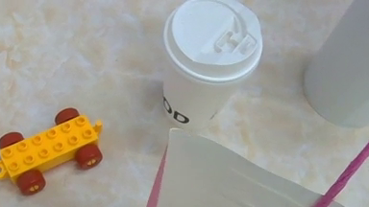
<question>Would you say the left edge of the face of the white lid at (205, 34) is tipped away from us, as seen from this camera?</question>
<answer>No</answer>
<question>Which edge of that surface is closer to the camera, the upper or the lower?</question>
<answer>Lower</answer>
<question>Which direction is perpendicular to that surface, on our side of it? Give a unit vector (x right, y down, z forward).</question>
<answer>(0.18, -0.53, -0.83)</answer>
